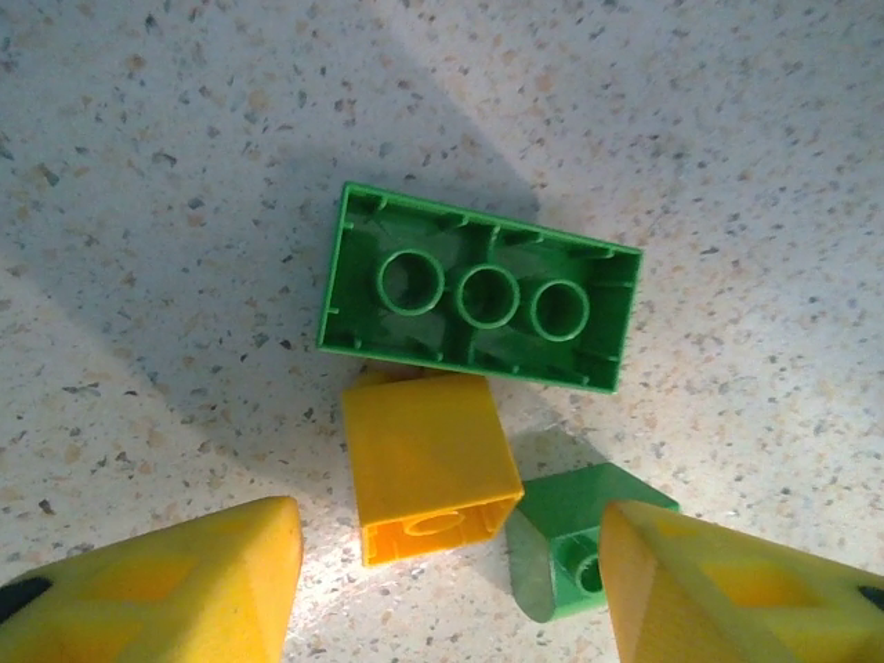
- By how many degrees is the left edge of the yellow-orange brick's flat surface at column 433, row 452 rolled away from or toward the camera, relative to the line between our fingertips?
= toward by 8 degrees
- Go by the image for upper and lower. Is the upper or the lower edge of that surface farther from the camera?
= upper
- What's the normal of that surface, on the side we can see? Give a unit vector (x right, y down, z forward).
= x=0.12, y=-0.58, z=-0.80
